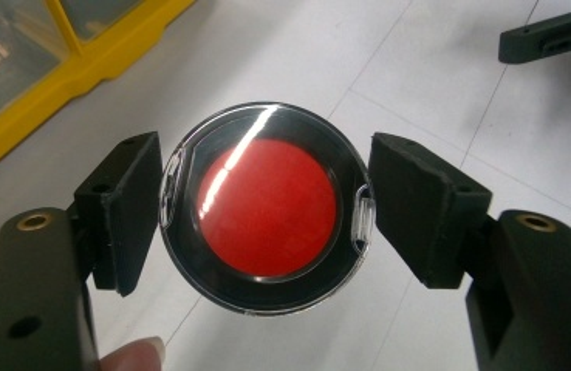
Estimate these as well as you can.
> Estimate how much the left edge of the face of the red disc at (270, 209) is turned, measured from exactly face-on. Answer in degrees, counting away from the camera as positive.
-4
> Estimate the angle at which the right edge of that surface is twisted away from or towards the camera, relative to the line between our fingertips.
0°
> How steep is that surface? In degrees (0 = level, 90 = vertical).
14°
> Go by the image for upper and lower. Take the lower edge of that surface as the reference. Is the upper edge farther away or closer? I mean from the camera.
farther away
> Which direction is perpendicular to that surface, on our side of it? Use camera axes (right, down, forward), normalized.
(0.12, -0.21, -0.97)
